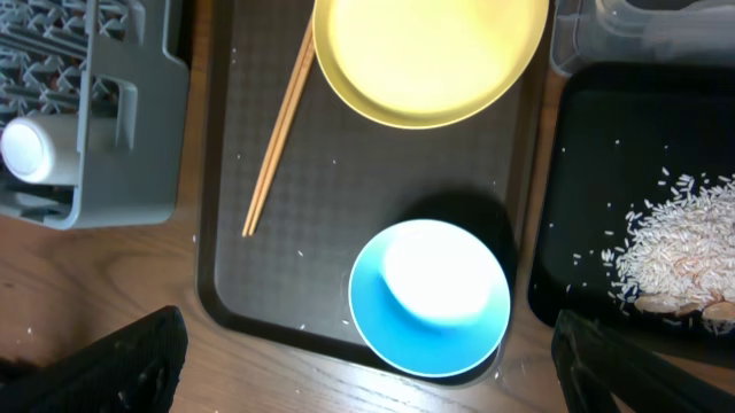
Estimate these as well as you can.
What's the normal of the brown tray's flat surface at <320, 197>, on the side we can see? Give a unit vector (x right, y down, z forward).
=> [-0.28, 0.06, -0.96]
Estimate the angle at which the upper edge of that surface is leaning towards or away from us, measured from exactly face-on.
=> towards by 3 degrees
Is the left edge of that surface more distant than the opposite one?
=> yep
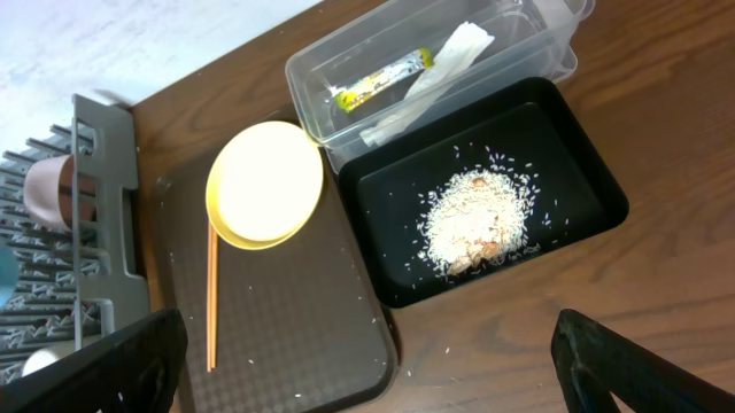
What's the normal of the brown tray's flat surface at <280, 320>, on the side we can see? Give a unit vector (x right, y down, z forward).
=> [-0.30, -0.24, -0.92]
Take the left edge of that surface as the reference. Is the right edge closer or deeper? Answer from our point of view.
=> closer
